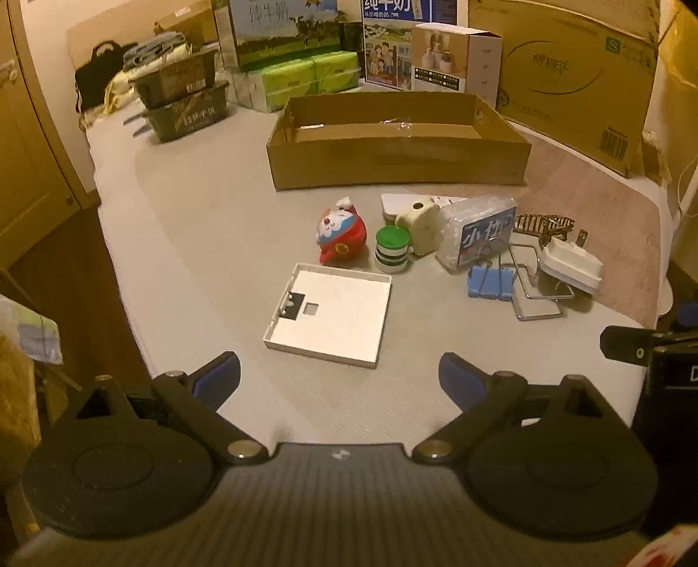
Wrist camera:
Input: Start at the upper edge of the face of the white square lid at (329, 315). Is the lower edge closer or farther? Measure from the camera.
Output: closer
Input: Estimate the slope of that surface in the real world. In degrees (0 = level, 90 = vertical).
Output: 2°
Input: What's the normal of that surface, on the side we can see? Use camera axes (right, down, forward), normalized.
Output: x=-0.06, y=-0.67, z=-0.74
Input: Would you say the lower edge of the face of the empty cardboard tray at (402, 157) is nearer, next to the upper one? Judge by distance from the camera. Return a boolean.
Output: false
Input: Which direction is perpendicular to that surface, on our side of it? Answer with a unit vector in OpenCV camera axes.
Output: x=0.03, y=0.77, z=-0.64
